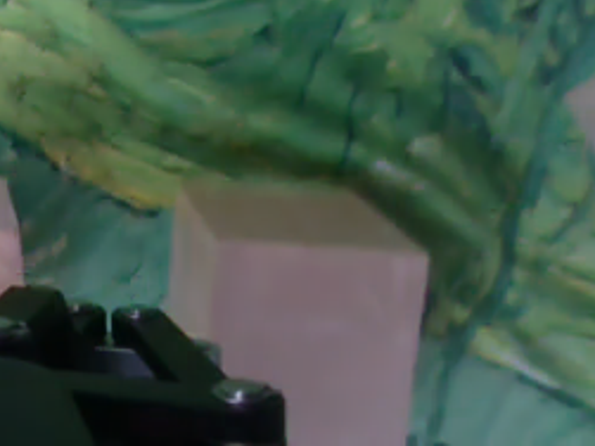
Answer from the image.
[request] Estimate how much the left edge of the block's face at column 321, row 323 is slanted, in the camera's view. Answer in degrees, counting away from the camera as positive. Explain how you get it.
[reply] Normal (right, down, forward): [0.26, 0.28, -0.92]
Result: -17
